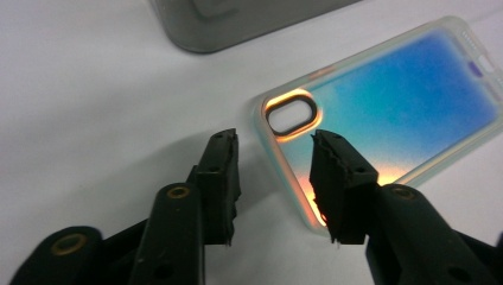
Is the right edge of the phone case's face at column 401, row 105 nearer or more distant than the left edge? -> more distant
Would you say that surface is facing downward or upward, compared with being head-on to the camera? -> up
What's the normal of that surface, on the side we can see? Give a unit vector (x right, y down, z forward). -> x=0.14, y=-0.22, z=-0.96
